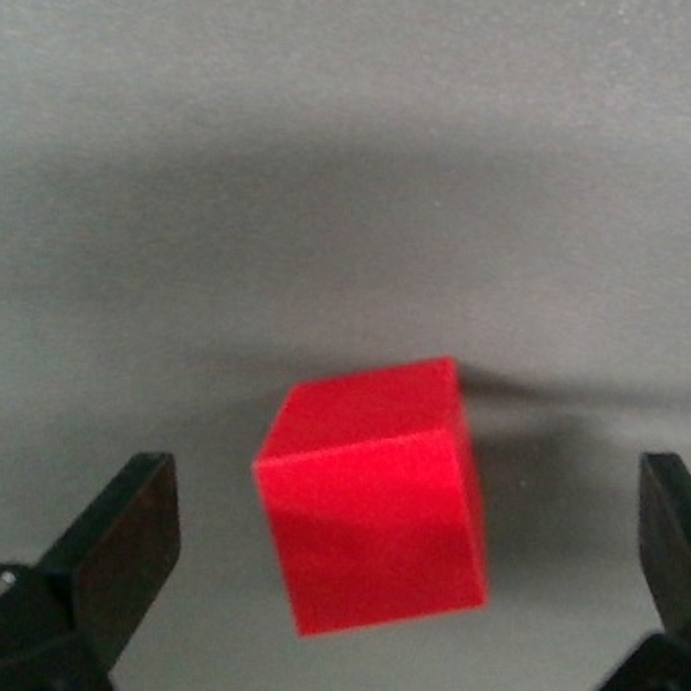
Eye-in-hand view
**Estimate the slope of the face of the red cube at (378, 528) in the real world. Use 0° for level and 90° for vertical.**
0 degrees

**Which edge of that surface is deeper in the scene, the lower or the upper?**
the lower edge

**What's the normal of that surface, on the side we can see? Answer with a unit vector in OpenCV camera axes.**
x=-0.11, y=0.31, z=-0.94

